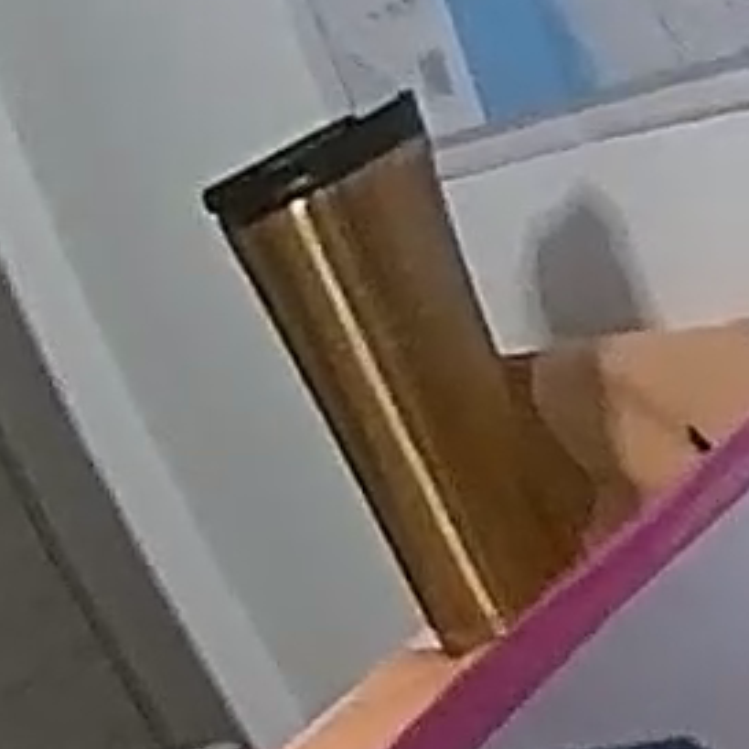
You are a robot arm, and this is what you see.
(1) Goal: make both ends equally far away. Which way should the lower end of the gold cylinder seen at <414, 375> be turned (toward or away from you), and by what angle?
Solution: turn it 16° toward me
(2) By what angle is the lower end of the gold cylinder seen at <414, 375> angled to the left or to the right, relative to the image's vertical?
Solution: 26° to the right
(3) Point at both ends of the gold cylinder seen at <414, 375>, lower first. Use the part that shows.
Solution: <535, 613> and <306, 133>
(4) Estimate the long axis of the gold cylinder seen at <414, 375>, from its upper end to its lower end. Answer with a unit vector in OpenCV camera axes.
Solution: (0.46, 0.85, 0.27)
